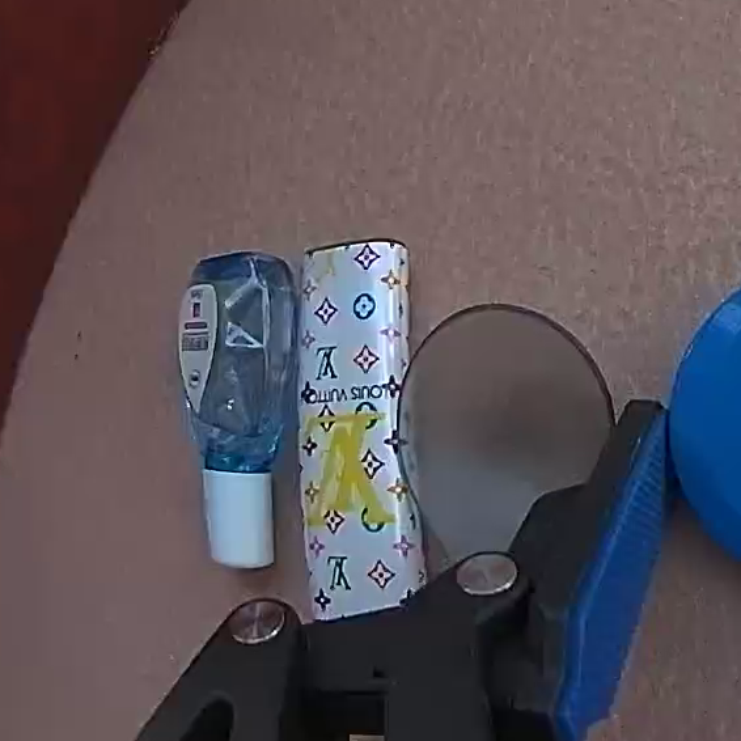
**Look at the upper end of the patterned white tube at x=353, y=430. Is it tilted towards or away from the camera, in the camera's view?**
Away from the camera

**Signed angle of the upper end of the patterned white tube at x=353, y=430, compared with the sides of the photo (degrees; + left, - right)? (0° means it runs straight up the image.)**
2

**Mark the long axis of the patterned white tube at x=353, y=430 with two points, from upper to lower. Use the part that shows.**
x=354, y=239 and x=370, y=620

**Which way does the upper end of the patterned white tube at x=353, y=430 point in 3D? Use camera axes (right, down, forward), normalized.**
x=0.01, y=-0.98, z=0.21

